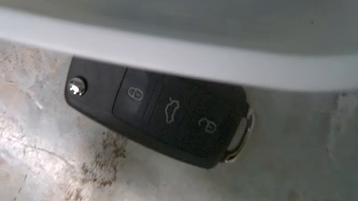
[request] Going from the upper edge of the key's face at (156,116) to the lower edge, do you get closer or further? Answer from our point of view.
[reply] Further
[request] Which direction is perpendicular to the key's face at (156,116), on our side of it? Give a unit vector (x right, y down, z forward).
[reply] x=-0.02, y=0.15, z=-0.99
